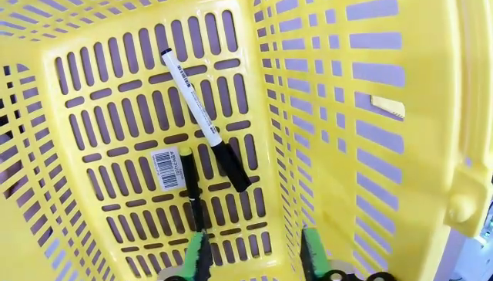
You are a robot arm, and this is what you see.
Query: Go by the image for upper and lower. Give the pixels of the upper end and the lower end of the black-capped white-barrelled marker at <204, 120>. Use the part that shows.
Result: <163, 50> and <245, 189>
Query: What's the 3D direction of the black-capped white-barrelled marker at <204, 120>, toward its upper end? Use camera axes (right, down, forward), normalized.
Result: (-0.46, -0.84, -0.29)
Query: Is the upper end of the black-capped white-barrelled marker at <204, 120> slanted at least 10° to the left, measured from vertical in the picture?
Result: Yes.
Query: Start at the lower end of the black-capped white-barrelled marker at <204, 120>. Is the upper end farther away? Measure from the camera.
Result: No.
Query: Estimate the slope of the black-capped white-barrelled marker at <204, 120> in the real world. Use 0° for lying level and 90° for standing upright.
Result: 3°.
